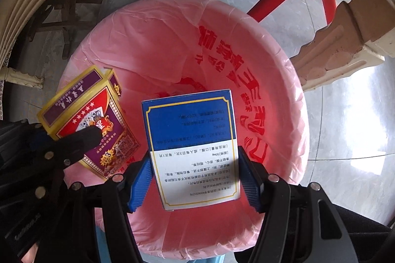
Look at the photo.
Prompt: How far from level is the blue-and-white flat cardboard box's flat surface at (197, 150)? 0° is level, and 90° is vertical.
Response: 13 deg

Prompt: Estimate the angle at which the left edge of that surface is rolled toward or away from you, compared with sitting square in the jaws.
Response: 4 deg toward

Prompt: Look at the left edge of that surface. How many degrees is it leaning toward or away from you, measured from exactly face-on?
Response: 5 deg toward

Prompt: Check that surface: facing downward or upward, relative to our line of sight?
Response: Down

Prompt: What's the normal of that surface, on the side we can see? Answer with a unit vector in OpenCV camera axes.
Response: x=0.08, y=0.13, z=-0.99

